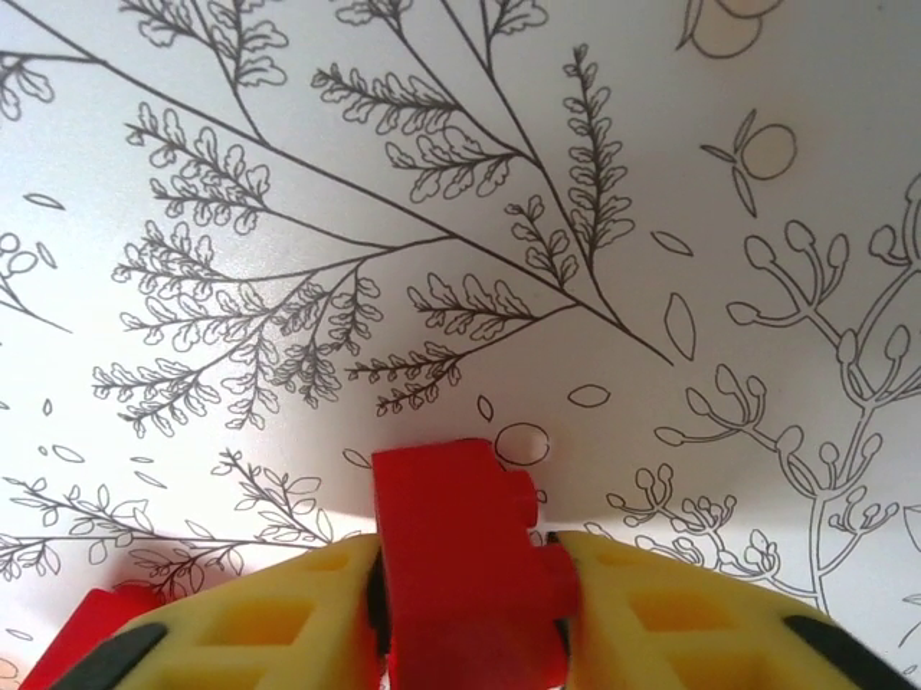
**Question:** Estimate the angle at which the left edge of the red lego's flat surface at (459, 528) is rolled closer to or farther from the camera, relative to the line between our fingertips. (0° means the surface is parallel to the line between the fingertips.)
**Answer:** farther from the camera by 2°

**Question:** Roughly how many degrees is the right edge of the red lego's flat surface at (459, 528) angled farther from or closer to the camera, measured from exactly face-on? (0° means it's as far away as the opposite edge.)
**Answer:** closer to the camera by 4°

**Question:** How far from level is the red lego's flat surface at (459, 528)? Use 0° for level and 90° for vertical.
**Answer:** 86°

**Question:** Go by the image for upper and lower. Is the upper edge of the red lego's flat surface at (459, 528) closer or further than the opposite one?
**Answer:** further

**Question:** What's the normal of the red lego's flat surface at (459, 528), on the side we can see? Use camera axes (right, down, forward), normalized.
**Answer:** x=-0.06, y=-0.85, z=-0.52

